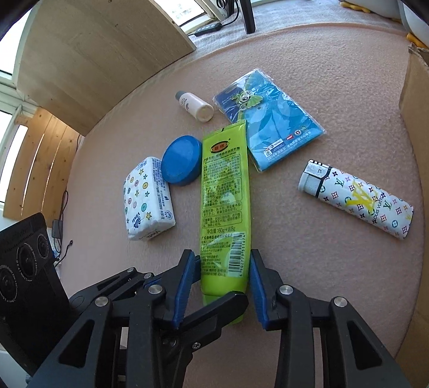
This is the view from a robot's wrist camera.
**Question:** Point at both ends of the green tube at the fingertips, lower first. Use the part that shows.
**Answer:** (224, 304) and (225, 118)

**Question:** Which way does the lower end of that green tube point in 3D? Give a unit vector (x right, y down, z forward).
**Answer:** (-0.02, 0.94, -0.34)

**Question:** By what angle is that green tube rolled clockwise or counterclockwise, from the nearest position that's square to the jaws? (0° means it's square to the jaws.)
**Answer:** CW by 1°.

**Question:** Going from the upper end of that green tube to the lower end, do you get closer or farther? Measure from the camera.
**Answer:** Closer.

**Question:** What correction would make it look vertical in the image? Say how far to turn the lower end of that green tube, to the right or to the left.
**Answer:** 0°.

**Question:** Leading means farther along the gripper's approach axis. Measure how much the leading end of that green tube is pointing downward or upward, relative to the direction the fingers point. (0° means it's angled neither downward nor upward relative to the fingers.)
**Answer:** Up by 59°.

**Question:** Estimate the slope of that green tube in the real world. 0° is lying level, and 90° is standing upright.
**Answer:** 3°.

